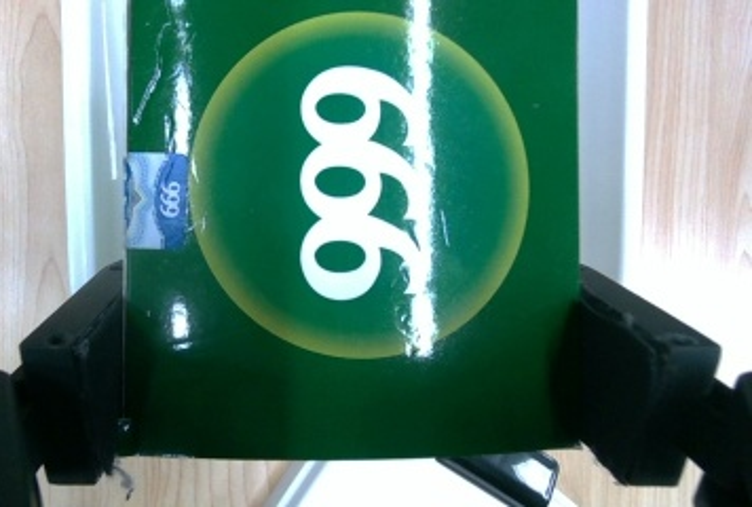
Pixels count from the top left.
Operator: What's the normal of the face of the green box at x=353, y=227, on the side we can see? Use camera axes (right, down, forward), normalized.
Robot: [0.18, 0.04, -0.98]
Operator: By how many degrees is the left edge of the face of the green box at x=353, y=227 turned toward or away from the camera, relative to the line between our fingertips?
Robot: 1 deg toward the camera.
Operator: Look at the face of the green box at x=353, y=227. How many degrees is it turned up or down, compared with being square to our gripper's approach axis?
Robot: 16 deg up.
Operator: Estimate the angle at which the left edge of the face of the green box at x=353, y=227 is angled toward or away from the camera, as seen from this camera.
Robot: 8 deg toward the camera.
